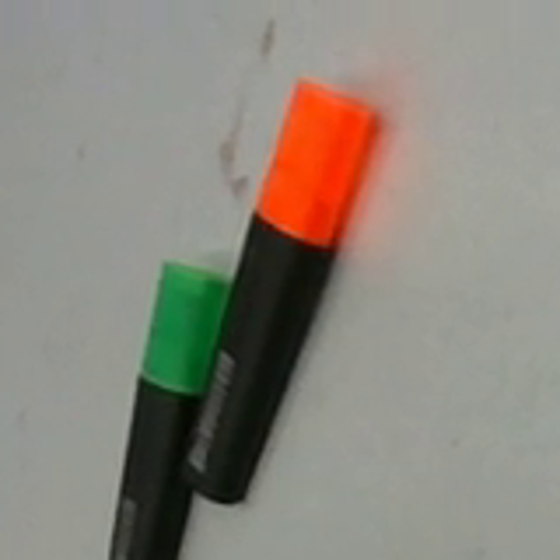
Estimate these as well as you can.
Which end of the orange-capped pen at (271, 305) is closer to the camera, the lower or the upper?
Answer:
The upper end
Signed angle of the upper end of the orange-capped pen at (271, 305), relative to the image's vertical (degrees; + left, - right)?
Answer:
-17
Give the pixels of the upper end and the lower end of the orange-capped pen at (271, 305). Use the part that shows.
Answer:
(338, 93) and (211, 499)
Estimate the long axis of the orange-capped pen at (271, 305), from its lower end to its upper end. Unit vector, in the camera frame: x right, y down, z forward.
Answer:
x=0.32, y=-0.93, z=-0.18
